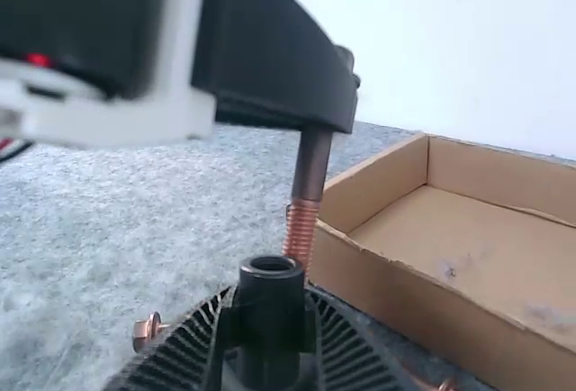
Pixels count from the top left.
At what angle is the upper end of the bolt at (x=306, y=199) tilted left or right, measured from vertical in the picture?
right by 10 degrees
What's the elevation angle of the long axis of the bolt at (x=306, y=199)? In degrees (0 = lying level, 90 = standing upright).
79 degrees
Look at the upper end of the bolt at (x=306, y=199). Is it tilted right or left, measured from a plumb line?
right
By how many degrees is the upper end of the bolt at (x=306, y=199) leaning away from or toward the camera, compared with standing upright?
away from the camera by 7 degrees
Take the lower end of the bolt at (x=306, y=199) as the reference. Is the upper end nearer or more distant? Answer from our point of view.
nearer
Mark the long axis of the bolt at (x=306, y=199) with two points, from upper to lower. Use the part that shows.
(x=318, y=128) and (x=294, y=268)
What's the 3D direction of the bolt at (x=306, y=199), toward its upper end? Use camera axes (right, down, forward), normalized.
(0.14, -0.93, -0.34)
